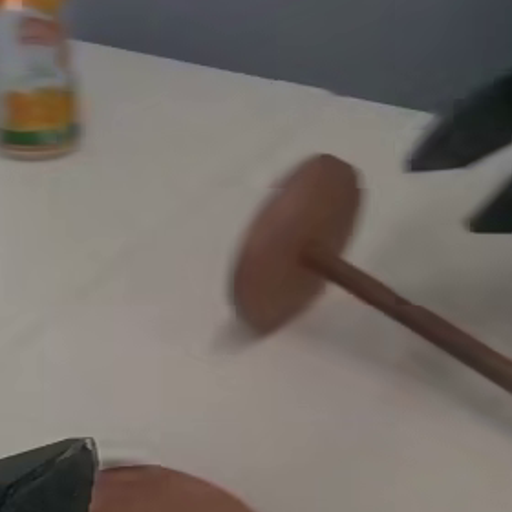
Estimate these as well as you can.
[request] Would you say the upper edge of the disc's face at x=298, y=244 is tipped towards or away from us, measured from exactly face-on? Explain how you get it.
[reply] Normal (right, down, forward): (0.72, 0.37, -0.59)
Result: towards
